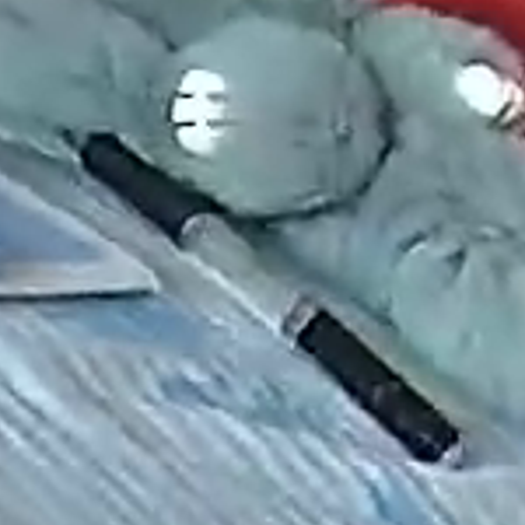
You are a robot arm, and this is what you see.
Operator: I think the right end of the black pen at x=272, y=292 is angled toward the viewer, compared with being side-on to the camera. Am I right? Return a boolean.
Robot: true
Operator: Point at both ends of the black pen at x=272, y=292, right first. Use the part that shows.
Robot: x=452, y=457 and x=83, y=136
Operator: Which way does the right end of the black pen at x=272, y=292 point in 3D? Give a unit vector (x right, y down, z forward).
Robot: [0.60, 0.53, -0.59]
